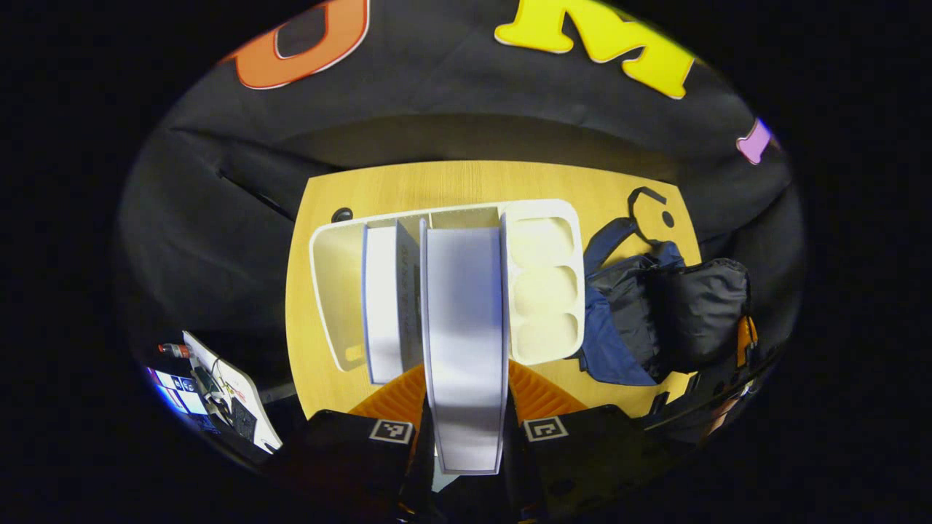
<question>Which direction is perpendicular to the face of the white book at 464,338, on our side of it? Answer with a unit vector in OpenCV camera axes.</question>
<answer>(0.00, -0.17, -0.99)</answer>
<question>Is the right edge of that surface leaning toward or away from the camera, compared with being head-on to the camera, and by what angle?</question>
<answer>1 deg toward the camera</answer>
